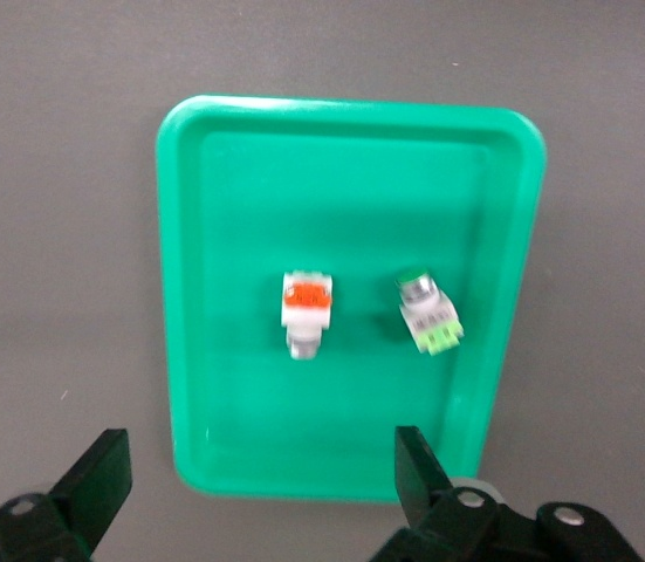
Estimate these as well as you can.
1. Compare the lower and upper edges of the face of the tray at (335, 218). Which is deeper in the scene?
lower
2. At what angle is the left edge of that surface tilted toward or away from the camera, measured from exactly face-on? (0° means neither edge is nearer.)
5 degrees toward
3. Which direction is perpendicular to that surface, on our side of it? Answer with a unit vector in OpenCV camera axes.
x=0.05, y=0.32, z=-0.94
